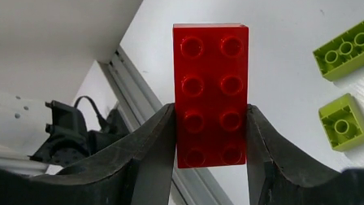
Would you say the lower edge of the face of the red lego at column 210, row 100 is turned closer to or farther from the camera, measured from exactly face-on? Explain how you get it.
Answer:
Normal (right, down, forward): (-0.06, 0.28, -0.96)
Result: Farther from the camera.
